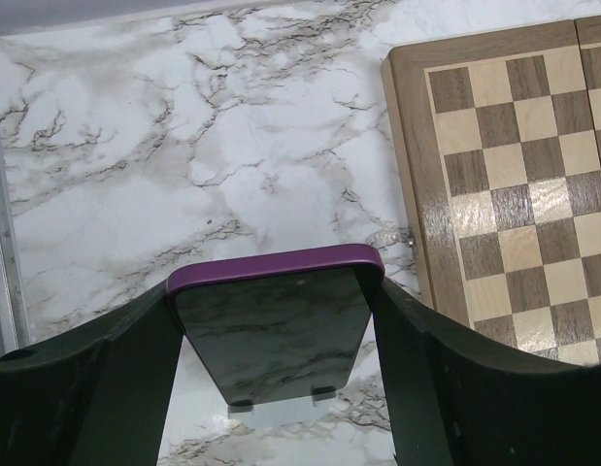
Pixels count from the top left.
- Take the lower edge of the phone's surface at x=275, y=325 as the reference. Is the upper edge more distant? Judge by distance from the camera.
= No.
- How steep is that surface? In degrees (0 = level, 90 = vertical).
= 53 degrees.
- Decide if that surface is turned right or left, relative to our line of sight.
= Right.
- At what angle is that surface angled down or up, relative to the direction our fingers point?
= 2 degrees down.
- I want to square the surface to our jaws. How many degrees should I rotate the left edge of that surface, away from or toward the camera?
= Turn it 8 degrees away from the camera.
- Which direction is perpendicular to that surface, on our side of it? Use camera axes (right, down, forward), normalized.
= x=0.14, y=0.77, z=-0.62
